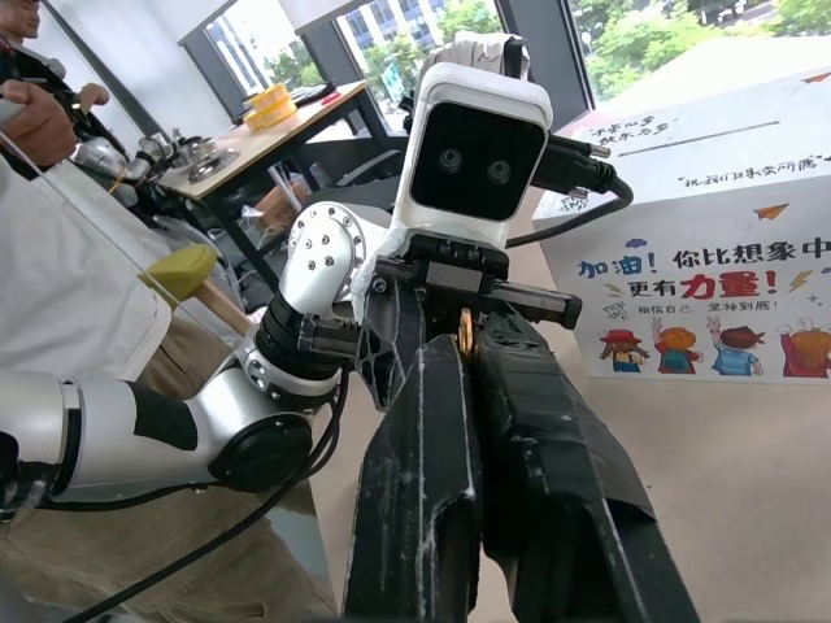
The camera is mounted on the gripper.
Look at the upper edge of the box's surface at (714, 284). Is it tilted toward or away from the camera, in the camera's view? toward
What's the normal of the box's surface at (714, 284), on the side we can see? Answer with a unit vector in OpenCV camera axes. (-0.42, 0.65, -0.63)
